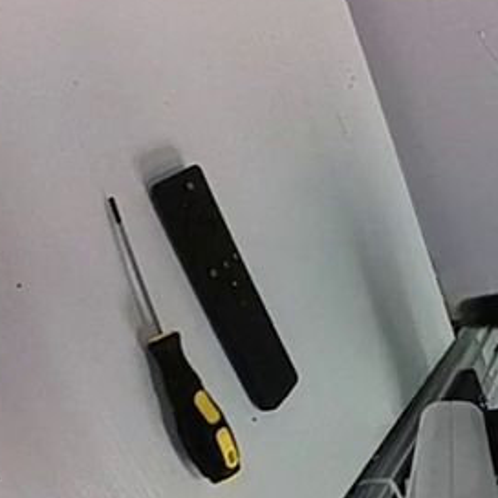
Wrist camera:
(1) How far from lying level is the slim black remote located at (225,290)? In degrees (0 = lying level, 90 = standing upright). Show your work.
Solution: Ends: upper (169,176); lower (284,403)
Axis, lower to upper (right, down, forward): x=-0.43, y=-0.88, z=-0.18
Up: x=0.75, y=-0.24, z=-0.62
Result: 0 degrees.
